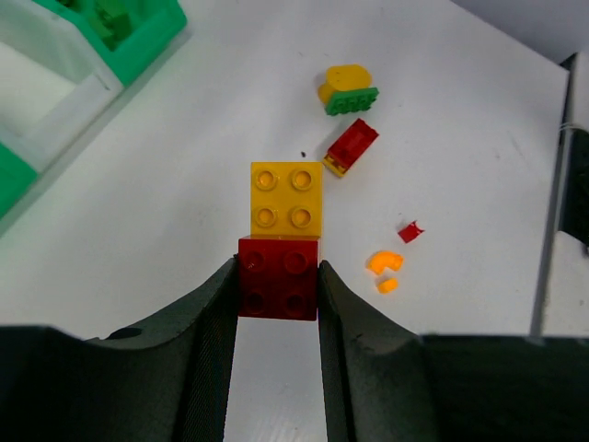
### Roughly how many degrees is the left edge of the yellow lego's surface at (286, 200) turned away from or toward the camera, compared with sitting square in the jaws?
6° away.

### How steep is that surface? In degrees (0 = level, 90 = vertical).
30°.

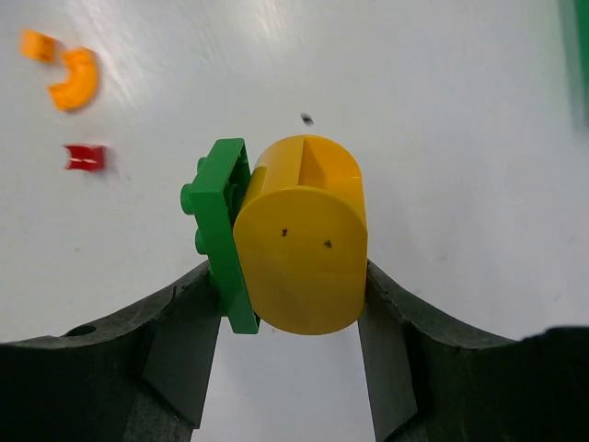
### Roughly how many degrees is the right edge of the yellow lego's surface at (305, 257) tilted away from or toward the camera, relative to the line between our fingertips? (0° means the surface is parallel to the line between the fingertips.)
3° toward.

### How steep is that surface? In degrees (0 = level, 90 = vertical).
24°.

